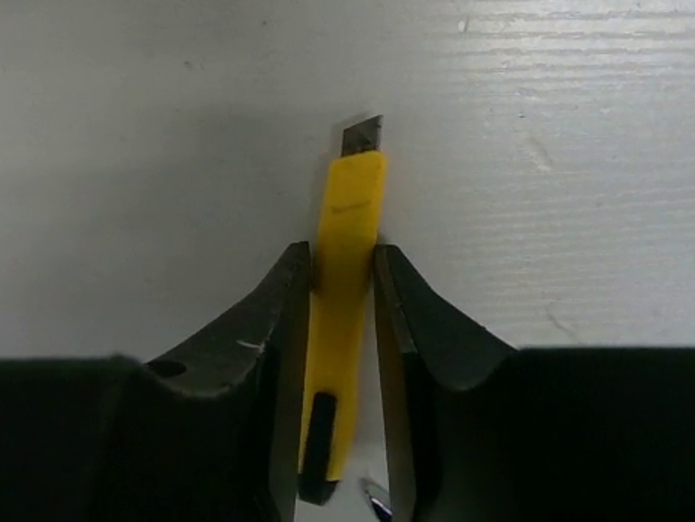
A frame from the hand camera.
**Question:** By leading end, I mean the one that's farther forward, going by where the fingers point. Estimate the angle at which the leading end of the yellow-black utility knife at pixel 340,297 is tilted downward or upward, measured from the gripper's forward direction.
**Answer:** 50 deg up

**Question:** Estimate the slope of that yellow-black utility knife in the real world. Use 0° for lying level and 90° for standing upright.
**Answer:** 3 deg

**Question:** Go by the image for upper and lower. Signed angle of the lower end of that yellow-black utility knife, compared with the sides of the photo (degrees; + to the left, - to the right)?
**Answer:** 6

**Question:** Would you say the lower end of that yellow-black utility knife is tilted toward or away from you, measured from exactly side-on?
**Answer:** Away

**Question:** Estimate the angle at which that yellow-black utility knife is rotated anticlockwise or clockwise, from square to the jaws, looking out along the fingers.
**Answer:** 9 deg clockwise

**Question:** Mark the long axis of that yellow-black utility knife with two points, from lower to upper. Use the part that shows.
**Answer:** 317,503 and 360,114

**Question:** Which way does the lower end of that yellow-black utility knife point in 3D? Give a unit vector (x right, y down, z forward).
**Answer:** (-0.11, 0.95, 0.30)

